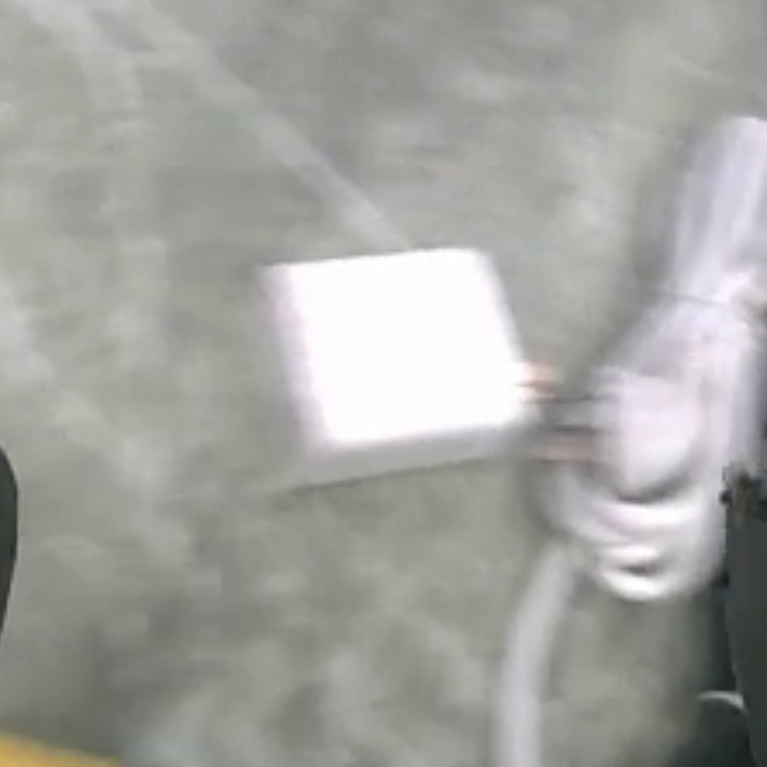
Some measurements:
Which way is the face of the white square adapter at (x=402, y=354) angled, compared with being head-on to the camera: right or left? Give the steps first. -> Normal (right, down, forward): [0.26, -0.42, -0.87]
Result: right
